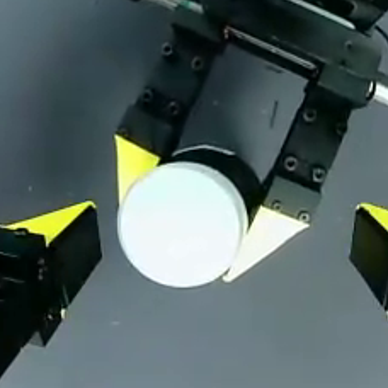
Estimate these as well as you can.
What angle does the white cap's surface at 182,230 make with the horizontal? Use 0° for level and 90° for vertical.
3 deg
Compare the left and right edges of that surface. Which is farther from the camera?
The left edge
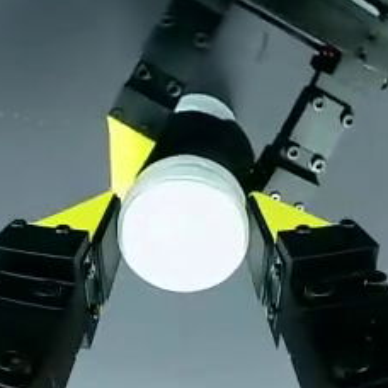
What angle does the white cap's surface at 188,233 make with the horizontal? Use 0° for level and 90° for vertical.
2 deg
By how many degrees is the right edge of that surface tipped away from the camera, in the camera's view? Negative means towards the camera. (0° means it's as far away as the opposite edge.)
-1
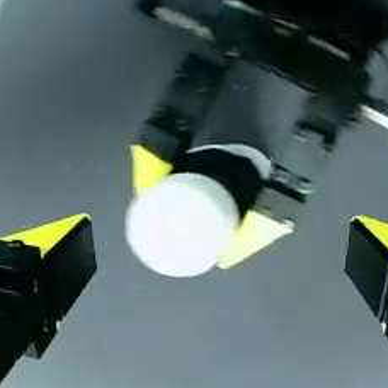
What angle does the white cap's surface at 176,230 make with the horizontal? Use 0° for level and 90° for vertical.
4 deg
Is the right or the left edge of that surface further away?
The left edge
